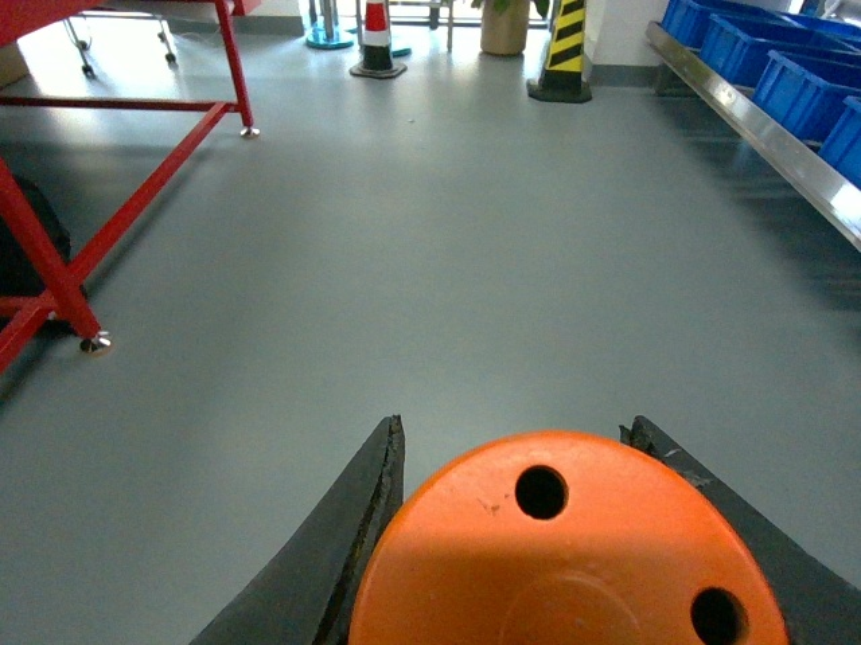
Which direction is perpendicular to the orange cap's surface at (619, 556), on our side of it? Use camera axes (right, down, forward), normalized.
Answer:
(-0.01, -0.44, -0.90)
